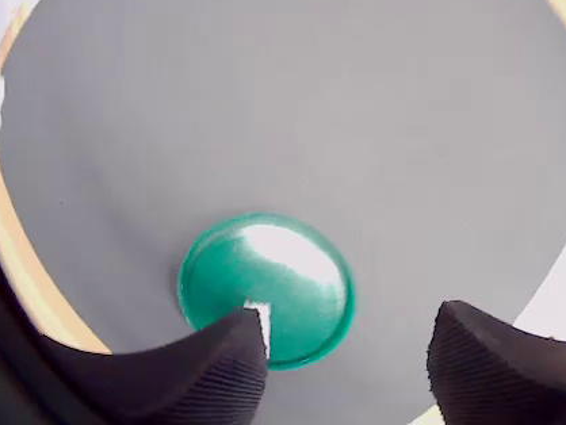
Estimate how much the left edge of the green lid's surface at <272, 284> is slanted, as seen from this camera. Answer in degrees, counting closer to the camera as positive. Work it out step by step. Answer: Normal (right, down, forward): x=0.07, y=0.06, z=-1.00
Result: 2
